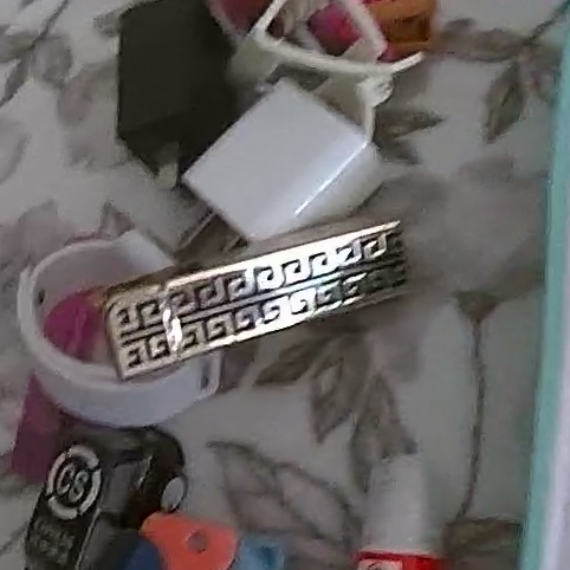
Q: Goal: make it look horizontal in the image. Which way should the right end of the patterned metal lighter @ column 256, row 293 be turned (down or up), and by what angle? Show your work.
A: Ends: right column 408, row 248; left column 107, row 340
Result: Turn it down by 17°
